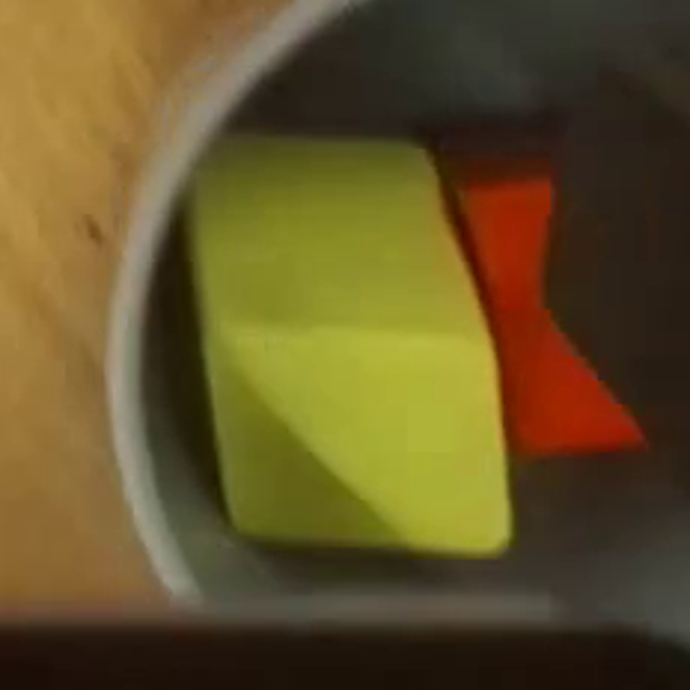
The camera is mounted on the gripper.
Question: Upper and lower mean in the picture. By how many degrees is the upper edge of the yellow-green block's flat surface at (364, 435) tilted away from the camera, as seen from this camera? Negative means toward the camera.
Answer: -28

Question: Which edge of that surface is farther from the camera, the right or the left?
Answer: The right edge.

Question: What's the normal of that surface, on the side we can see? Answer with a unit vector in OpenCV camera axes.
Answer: (0.12, 0.43, -0.90)

